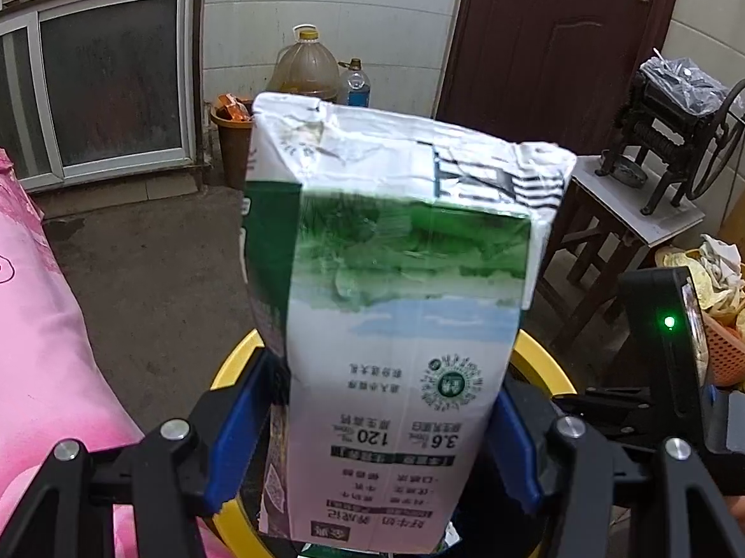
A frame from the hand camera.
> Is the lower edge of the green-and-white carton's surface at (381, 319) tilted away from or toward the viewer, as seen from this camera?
away from the viewer
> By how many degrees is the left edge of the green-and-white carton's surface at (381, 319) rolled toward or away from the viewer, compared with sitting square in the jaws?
away from the viewer by 3 degrees
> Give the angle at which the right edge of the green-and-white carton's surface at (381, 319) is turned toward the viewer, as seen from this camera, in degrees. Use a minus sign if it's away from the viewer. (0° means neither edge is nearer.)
1
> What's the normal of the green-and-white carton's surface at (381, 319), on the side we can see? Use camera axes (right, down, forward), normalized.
[-0.05, 0.21, -0.98]
